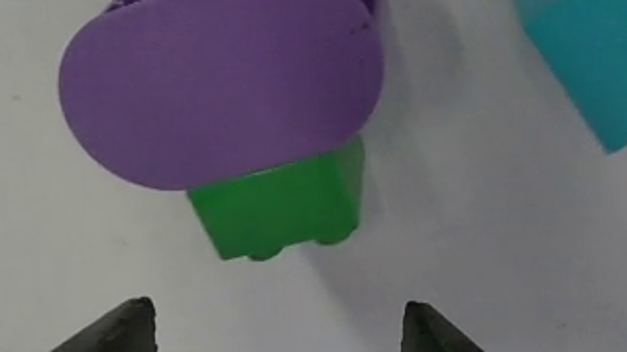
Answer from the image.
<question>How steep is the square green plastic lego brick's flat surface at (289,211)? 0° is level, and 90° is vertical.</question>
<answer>3 degrees.</answer>
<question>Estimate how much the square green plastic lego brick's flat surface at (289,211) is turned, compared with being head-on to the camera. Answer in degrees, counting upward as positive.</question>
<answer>-37</answer>
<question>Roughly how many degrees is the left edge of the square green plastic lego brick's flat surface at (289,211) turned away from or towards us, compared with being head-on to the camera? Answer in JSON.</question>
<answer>{"direction": "away", "degrees": 6}</answer>
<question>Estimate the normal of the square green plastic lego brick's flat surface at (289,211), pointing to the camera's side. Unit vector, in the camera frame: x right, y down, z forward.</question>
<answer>[-0.05, 0.57, -0.82]</answer>
